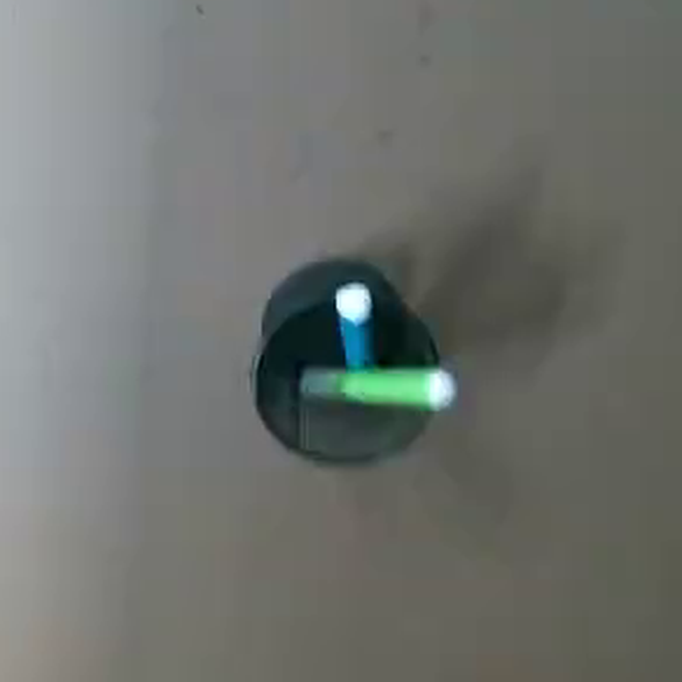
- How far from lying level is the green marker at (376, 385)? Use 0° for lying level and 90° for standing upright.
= 18°
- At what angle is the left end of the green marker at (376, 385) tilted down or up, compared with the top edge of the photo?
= 2° up
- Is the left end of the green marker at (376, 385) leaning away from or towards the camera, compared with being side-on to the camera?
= Away
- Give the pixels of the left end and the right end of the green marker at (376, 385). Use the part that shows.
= (300, 382) and (454, 388)
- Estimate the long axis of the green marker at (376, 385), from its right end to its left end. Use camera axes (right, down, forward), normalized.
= [-0.97, -0.02, 0.25]
